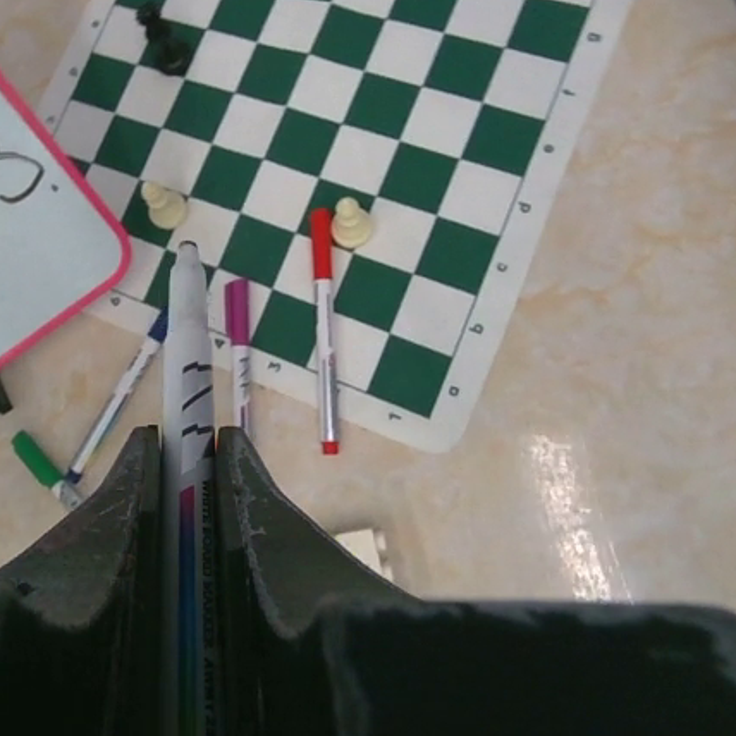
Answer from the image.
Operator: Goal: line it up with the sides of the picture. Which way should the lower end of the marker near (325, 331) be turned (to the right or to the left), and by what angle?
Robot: turn it 2 deg left
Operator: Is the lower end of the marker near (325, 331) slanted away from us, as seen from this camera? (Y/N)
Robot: N
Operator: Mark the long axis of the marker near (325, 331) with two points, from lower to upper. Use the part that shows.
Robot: (329, 454) and (320, 208)
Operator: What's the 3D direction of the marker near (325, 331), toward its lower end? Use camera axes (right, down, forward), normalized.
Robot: [0.04, 0.99, -0.11]
